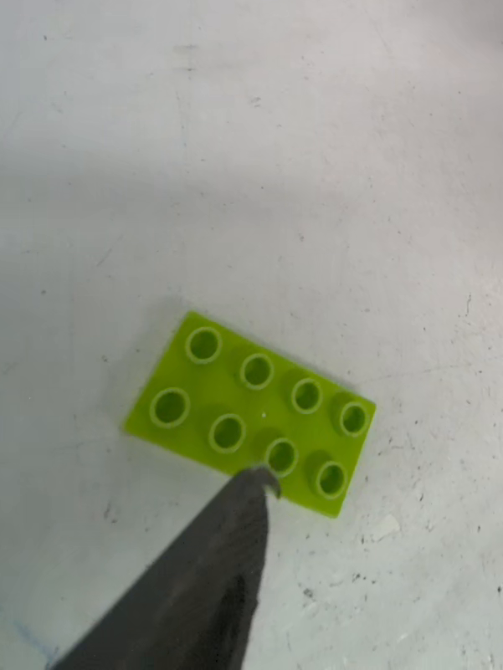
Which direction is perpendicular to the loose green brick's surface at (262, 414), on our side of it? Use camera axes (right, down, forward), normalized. [0.27, -0.14, -0.95]
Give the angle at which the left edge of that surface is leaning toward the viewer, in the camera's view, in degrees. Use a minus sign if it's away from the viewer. 17
